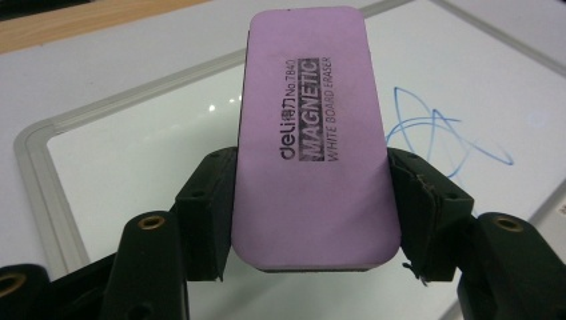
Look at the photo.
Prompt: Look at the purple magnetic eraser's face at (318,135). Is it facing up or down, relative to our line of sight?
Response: up

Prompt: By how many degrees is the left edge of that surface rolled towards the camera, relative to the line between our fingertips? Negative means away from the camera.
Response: -3

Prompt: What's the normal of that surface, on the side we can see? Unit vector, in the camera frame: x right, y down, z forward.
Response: [-0.06, -0.39, -0.92]

